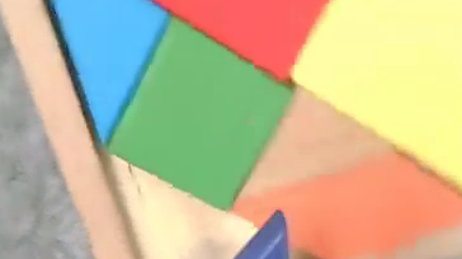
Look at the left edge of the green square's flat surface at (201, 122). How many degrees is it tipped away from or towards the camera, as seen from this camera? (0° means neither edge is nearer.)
8° towards the camera

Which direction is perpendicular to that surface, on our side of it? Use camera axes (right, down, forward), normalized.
x=0.18, y=0.16, z=-0.97

